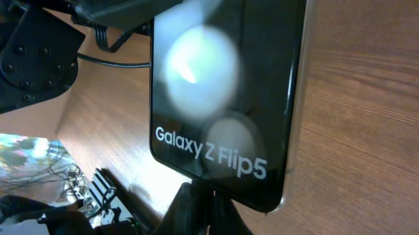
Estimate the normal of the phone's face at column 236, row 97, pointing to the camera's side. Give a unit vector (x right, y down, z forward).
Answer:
(-0.60, 0.10, -0.79)
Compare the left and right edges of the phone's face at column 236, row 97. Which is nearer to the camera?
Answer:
Right
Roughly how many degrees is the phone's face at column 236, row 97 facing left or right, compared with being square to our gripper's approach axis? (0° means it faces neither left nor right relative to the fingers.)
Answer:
39° left
